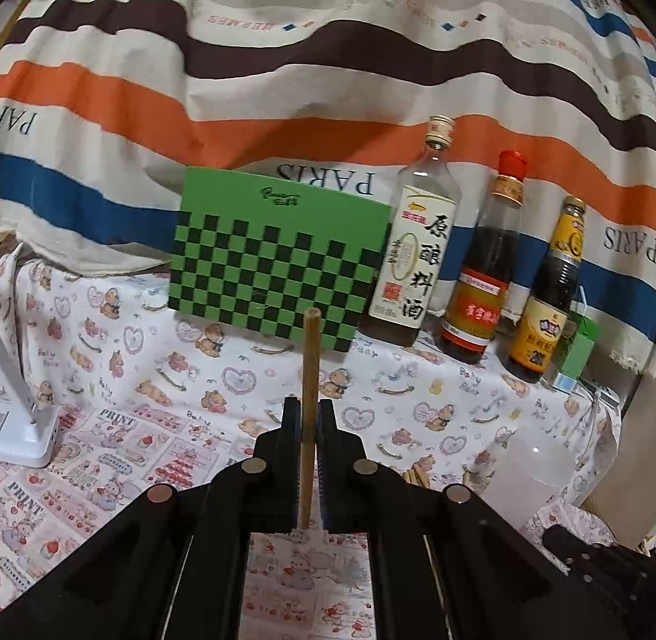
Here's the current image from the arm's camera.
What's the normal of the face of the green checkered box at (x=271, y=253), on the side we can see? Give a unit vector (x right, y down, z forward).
x=-0.01, y=0.34, z=-0.94

